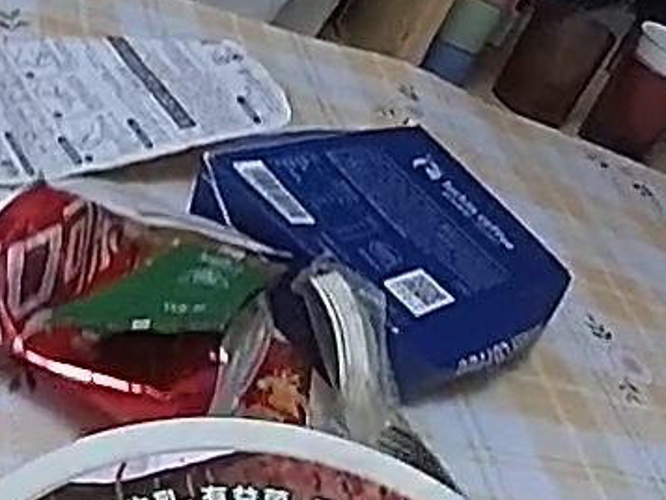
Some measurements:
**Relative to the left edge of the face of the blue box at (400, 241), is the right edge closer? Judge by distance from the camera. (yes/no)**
no

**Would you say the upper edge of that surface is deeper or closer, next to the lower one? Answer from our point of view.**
deeper

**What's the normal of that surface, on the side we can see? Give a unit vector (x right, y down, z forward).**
[0.45, -0.71, -0.54]

